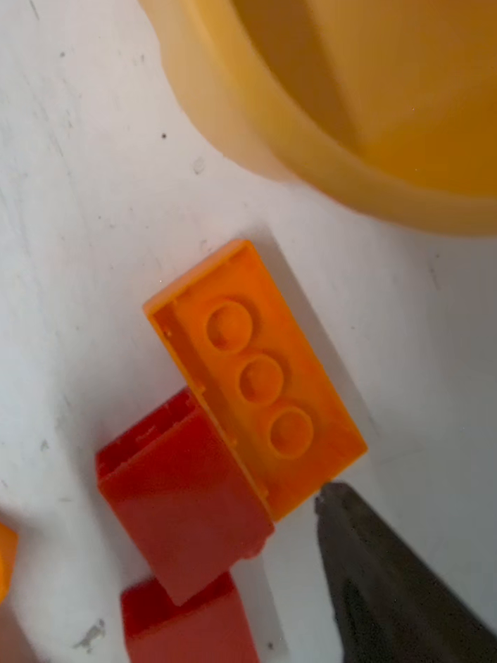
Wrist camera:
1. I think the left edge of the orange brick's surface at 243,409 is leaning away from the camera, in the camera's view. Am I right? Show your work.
Normal (right, down, forward): x=0.37, y=0.20, z=-0.91
Result: Nope.
